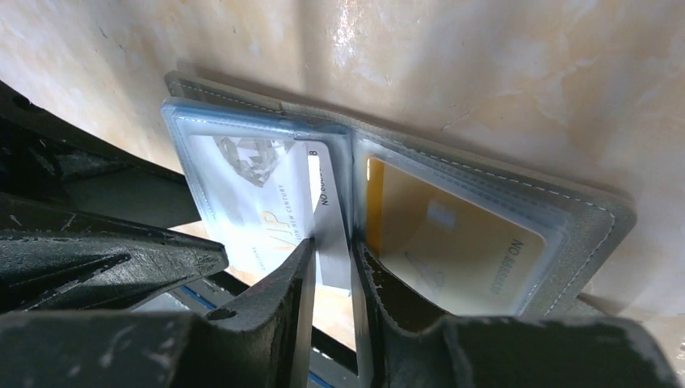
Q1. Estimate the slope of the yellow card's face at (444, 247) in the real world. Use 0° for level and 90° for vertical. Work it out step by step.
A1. Normal (right, down, forward): [-0.50, 0.55, -0.67]
Up: [-0.52, 0.60, -0.61]
Result: 5 degrees.

